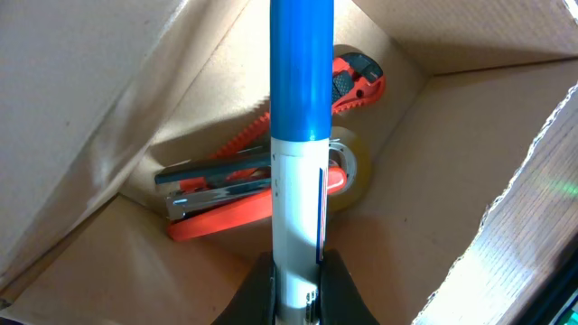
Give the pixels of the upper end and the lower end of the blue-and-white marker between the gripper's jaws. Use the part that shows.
(300, 0) and (298, 324)
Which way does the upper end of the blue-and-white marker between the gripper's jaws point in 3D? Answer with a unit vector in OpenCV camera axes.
[0.00, -0.97, -0.23]
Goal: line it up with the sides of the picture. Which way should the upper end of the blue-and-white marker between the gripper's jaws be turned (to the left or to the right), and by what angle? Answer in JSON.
{"turn": "none", "degrees": 0}
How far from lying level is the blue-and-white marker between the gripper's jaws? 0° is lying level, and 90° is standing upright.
2°
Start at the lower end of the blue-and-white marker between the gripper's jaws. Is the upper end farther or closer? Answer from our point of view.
closer
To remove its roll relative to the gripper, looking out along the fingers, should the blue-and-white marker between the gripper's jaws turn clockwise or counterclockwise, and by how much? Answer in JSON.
{"turn": "CW", "degrees": 1}
